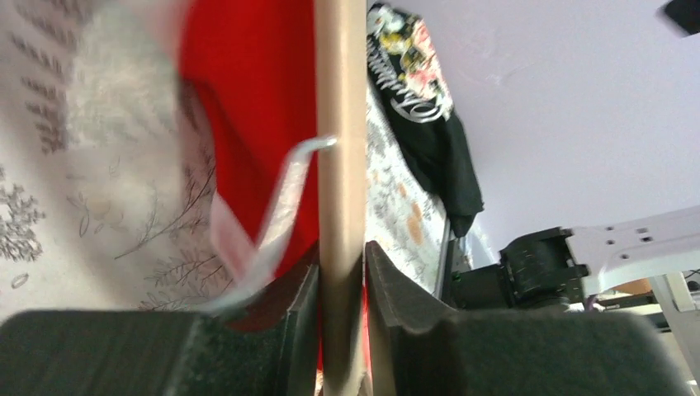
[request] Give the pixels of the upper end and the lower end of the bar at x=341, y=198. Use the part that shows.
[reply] x=341, y=0 and x=341, y=395
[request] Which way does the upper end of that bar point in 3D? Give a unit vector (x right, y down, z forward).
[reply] (0.00, -0.99, -0.15)
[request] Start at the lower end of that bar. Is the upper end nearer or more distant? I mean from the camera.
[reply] nearer
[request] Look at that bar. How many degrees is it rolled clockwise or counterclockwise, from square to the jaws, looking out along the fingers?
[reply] 0 degrees
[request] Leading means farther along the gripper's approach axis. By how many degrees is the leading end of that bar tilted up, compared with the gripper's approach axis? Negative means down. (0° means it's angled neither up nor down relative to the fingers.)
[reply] 49
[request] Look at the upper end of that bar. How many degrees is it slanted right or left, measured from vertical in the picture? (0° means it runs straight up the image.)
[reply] 0 degrees
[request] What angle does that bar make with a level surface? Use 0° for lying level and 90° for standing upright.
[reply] 25 degrees
